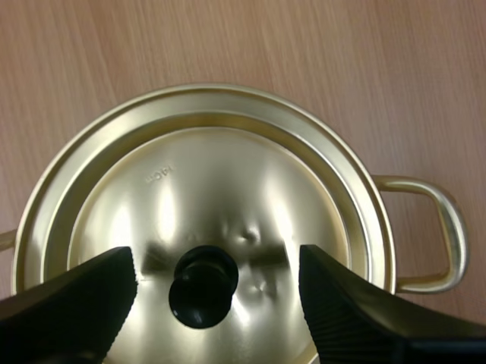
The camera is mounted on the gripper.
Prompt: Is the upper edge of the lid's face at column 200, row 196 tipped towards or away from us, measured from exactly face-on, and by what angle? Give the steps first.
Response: Normal (right, down, forward): x=0.01, y=0.02, z=-1.00
Result: towards us by 4°

